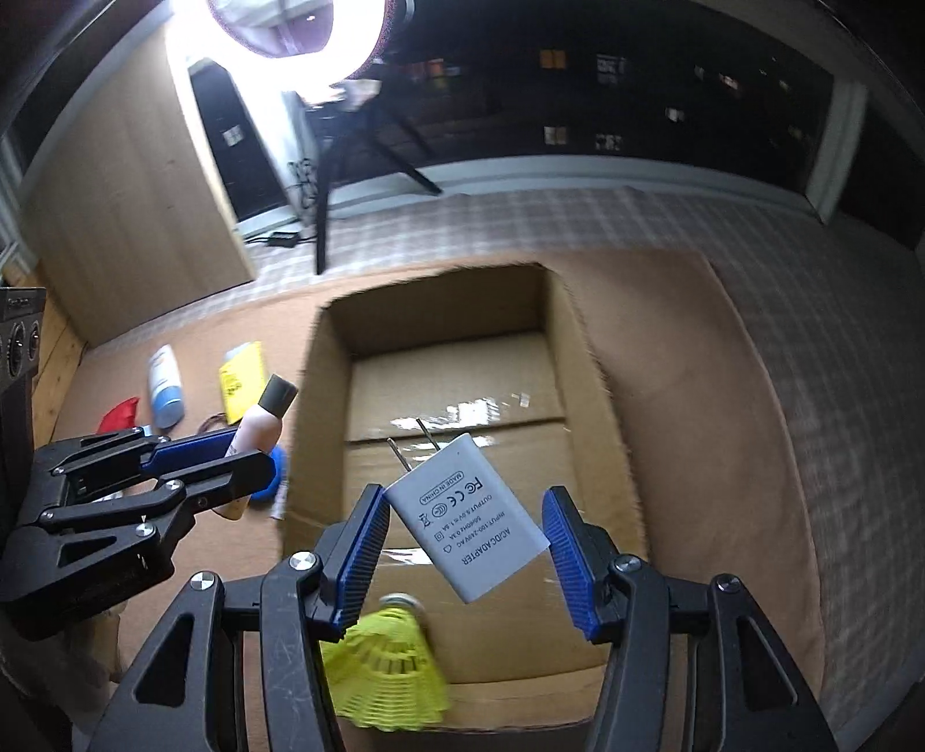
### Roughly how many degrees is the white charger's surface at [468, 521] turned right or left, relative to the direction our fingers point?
Left by 4 deg

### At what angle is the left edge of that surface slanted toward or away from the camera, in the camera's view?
Away by 2 deg

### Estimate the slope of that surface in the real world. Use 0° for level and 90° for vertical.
13 deg

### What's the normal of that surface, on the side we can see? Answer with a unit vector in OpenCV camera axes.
(-0.06, -0.38, -0.92)

